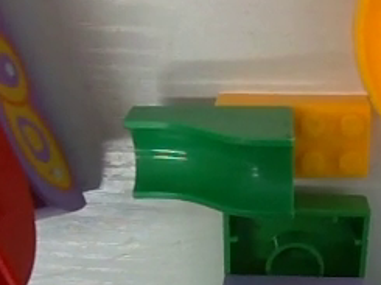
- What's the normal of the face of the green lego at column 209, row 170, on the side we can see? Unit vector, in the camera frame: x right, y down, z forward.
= x=-0.39, y=0.21, z=-0.90
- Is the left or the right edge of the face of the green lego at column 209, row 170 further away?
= The left edge.
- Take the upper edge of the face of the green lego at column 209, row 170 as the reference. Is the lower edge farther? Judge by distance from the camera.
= Yes.
